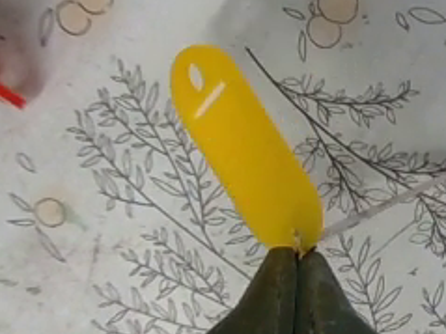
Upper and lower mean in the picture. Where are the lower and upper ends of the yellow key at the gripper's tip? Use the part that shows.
x=307, y=250 and x=182, y=51
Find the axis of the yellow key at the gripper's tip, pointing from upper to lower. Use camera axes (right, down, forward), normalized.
x=0.51, y=0.83, z=-0.21
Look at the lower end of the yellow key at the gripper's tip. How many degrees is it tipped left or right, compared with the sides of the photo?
32° right.
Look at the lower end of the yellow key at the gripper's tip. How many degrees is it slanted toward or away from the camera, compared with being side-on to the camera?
13° toward.
